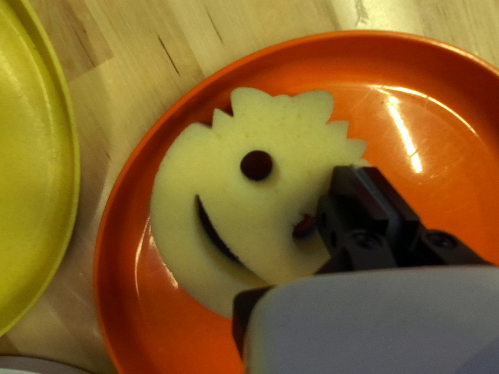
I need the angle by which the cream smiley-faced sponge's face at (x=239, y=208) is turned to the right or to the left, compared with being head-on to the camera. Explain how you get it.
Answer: Normal (right, down, forward): x=0.00, y=0.08, z=-1.00
Result: 1° to the left
